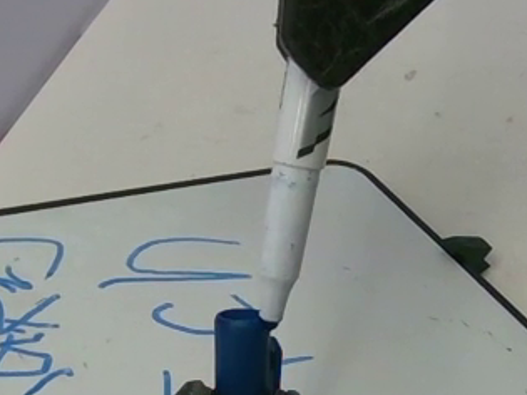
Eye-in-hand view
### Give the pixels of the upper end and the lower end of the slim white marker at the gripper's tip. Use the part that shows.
x=315, y=64 and x=271, y=322

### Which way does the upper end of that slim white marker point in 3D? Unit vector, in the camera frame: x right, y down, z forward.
x=0.15, y=-0.95, z=-0.27

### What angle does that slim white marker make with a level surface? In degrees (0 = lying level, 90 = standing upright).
49 deg

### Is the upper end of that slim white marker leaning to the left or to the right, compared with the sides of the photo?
right

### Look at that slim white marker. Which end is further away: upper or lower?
lower

